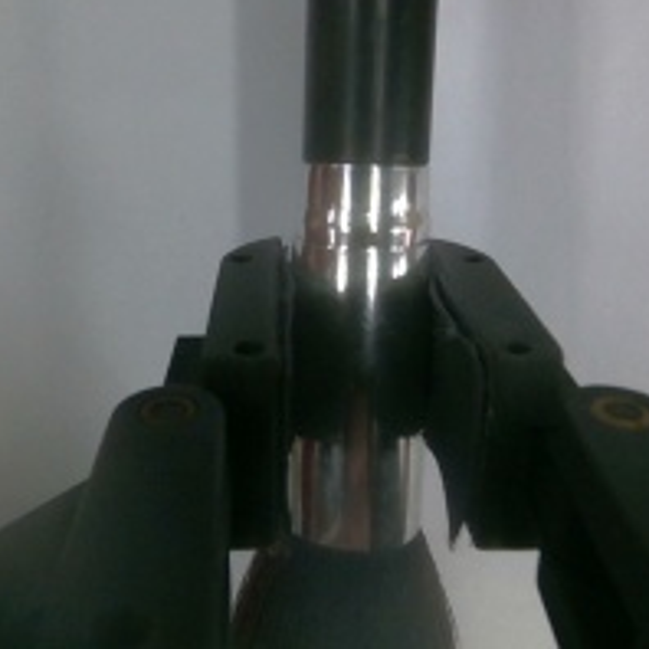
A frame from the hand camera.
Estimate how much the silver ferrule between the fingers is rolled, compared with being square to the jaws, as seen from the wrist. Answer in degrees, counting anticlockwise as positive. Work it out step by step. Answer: Ends: upper column 372, row 166; lower column 350, row 549
Axis, lower to upper (right, down, forward): [0.05, -0.96, -0.28]
Fingers: [-0.05, -0.40, 0.92]
Result: -2
